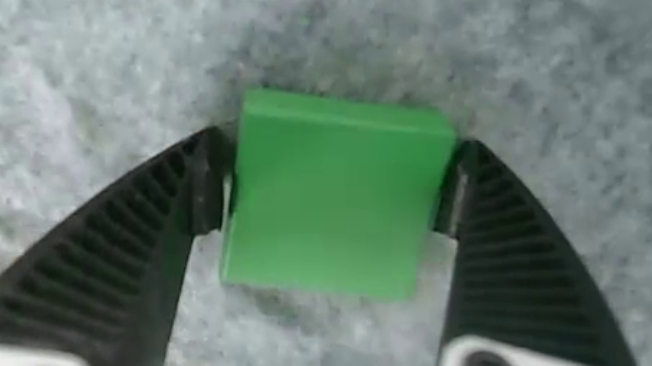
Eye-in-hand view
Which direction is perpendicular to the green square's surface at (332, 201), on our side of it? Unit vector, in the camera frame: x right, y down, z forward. x=0.13, y=0.50, z=-0.85
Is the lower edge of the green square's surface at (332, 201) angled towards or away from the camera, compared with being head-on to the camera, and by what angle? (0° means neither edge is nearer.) 32 deg away.
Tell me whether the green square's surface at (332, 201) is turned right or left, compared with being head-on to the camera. Right.
